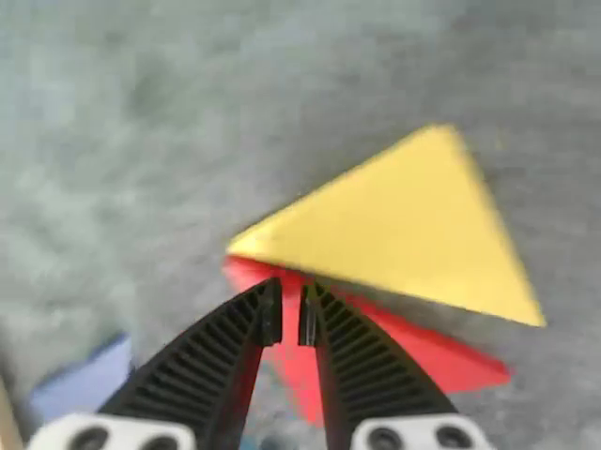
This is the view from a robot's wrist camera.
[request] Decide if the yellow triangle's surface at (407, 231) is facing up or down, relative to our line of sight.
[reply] down
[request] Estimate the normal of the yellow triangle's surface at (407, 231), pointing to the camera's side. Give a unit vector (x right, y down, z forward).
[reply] x=-0.03, y=0.36, z=-0.93
